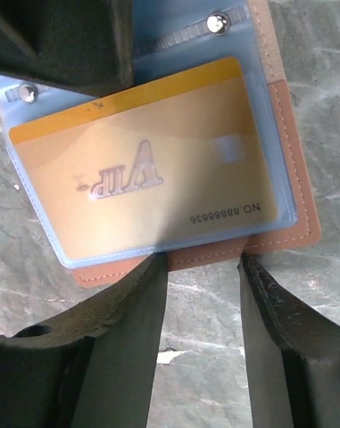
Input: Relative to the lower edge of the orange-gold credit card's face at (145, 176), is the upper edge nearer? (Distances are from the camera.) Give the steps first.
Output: Normal (right, down, forward): [-0.28, 0.41, -0.87]
Result: Yes.
